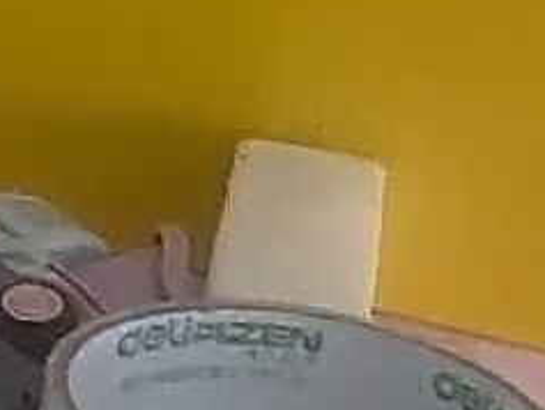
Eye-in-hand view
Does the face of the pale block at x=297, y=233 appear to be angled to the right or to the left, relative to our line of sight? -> Right.
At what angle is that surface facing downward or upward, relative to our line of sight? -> 50 degrees up.
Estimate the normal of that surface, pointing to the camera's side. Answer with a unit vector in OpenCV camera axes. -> (0.13, -0.77, -0.63)
